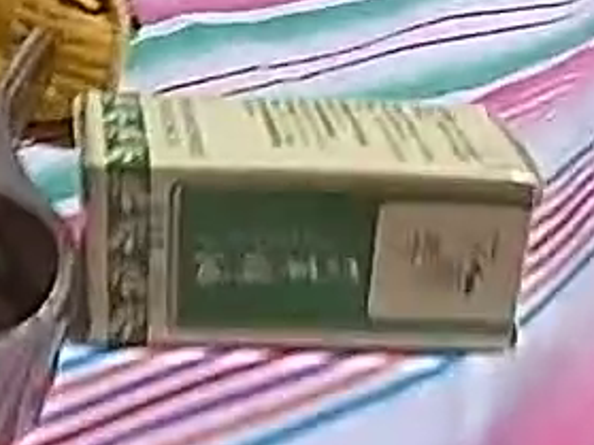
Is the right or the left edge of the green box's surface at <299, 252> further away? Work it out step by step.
Normal (right, down, forward): [0.14, 0.43, -0.89]
Result: Right
